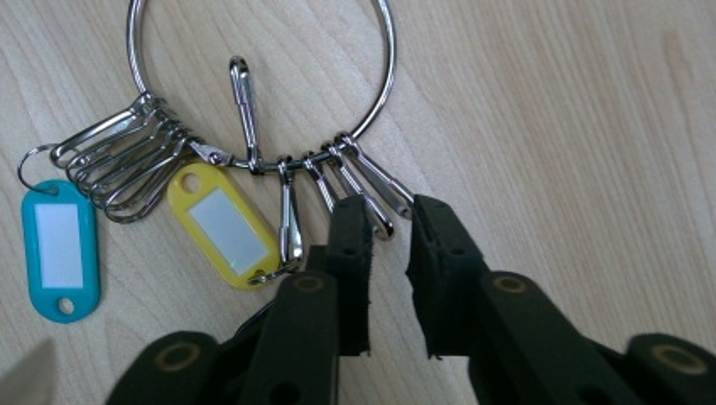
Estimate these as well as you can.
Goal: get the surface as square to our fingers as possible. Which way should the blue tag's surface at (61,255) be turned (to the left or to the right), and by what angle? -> turn it 4 degrees left
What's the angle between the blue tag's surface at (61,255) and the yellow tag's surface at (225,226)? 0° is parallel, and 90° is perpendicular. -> 3 degrees
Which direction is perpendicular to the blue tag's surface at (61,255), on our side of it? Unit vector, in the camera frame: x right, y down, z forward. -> (0.08, 0.06, -0.99)
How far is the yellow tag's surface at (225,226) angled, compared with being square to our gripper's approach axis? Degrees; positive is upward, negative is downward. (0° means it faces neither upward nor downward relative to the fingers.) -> 17
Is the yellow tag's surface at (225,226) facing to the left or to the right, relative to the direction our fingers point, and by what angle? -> 6 degrees right
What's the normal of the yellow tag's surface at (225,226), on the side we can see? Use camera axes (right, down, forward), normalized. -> (0.11, 0.02, -0.99)
